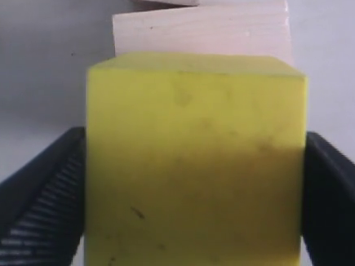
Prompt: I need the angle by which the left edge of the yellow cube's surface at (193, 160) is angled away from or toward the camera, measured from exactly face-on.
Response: 0 degrees

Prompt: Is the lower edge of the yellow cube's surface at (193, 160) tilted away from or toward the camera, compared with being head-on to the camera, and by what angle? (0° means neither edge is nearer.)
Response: 19 degrees away

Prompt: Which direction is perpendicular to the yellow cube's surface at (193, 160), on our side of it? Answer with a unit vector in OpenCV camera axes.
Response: x=-0.05, y=0.27, z=-0.96

